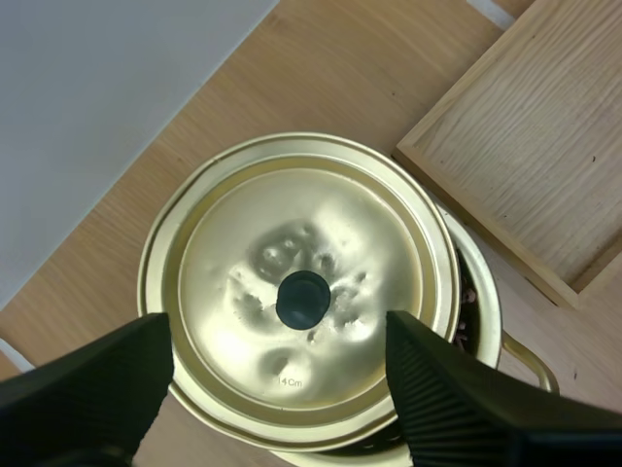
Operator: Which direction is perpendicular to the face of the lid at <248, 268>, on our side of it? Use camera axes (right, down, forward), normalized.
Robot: (-0.03, 0.04, -1.00)
